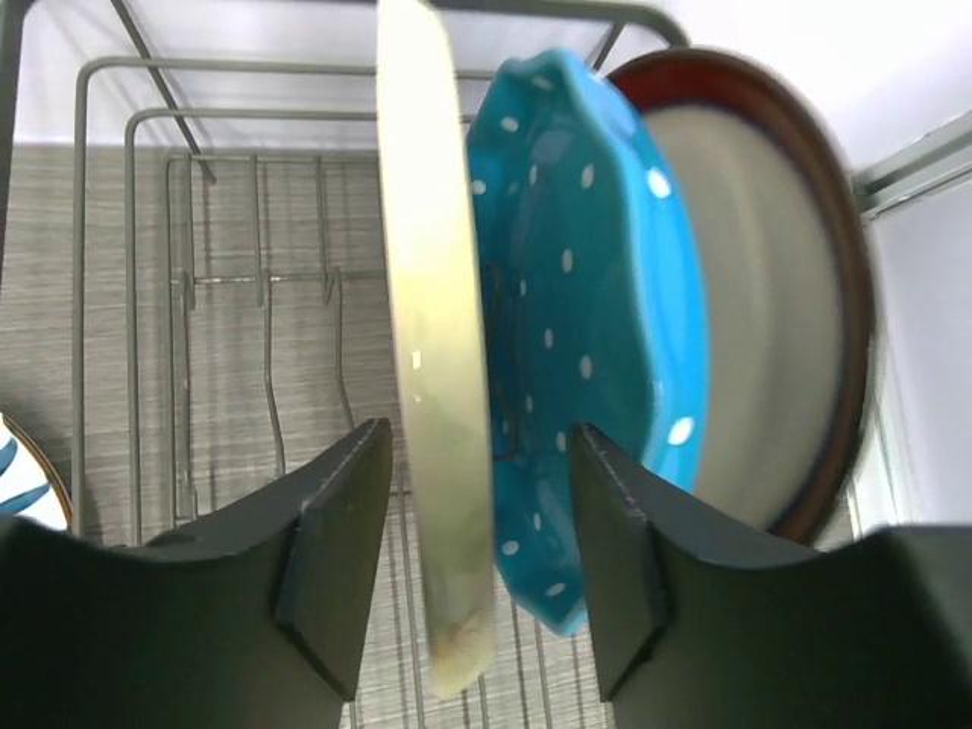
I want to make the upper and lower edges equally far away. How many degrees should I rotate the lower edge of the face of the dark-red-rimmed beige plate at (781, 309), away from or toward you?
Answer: Turn it 4 degrees away from me
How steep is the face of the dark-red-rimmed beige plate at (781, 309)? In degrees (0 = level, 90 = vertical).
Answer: 75 degrees
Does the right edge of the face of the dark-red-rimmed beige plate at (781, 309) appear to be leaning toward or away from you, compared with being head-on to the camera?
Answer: Toward
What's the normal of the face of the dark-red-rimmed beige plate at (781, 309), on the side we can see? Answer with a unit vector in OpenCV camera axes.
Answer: x=-0.89, y=0.01, z=-0.46
